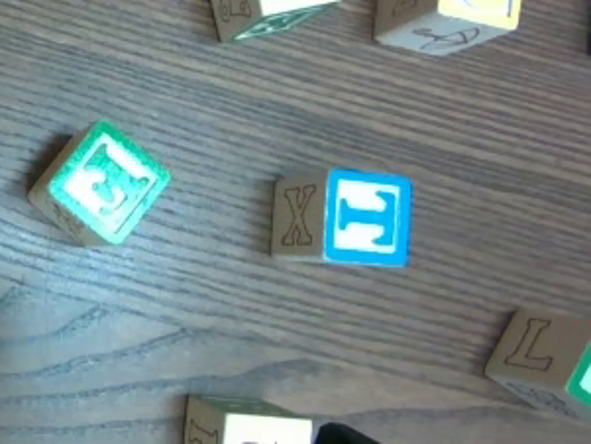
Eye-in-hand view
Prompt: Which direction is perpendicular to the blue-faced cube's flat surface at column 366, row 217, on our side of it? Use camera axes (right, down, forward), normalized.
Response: [0.54, -0.06, -0.84]

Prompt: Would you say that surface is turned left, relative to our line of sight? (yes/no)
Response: no

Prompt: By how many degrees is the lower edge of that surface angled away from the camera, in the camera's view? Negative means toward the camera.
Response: -5

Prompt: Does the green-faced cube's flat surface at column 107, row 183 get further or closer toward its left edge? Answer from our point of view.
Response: closer

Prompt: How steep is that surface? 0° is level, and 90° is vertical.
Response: 2 deg

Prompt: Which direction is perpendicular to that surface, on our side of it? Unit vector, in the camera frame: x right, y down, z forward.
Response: [0.52, -0.05, -0.85]

